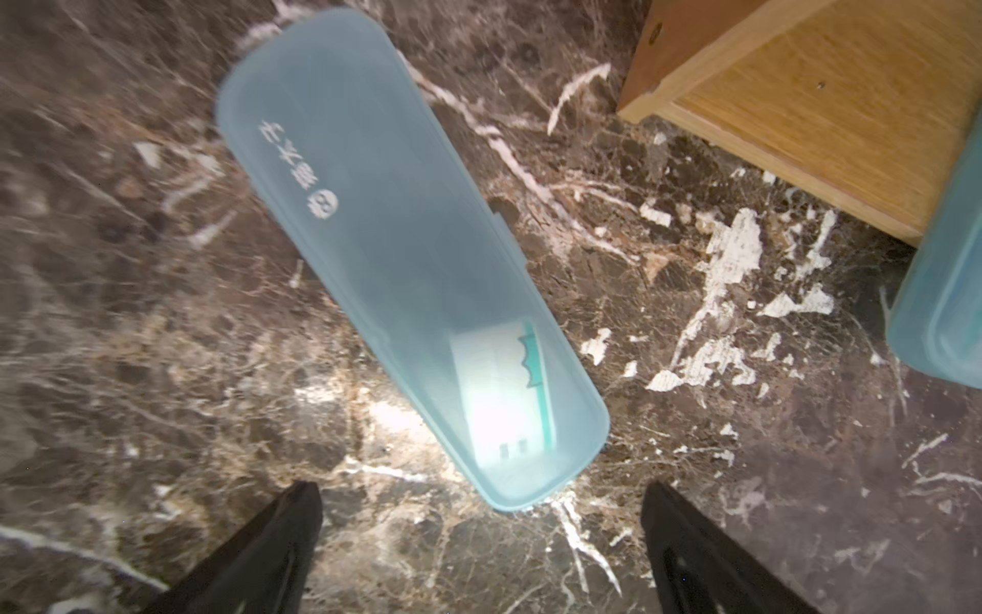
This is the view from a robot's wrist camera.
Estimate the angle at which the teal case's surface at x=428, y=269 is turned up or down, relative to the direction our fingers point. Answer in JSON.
{"direction": "up", "degrees": 19}
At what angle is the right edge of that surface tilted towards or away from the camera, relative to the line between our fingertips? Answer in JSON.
{"direction": "away", "degrees": 7}
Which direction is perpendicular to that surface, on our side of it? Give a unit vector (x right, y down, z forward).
(0.16, 0.13, -0.98)
